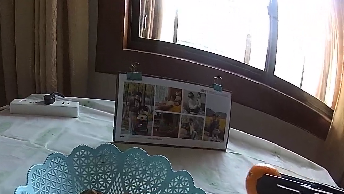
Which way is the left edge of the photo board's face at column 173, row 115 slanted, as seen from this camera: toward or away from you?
Toward me
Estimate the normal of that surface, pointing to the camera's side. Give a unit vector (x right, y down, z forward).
[0.41, -0.03, -0.91]
